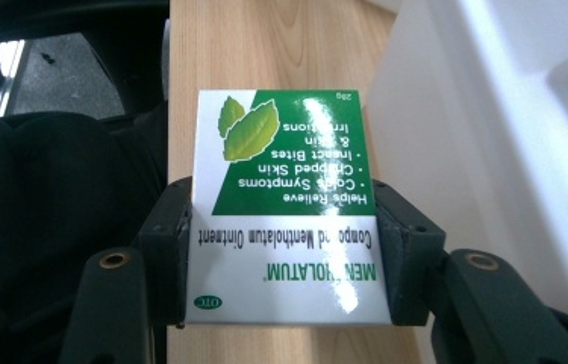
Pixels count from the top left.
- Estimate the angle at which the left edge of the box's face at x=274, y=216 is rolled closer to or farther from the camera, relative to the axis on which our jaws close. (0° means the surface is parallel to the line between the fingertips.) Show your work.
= Normal (right, down, forward): [0.10, -0.36, -0.93]
Line between the fingertips: [0.99, 0.01, 0.12]
Result: 1 degree farther
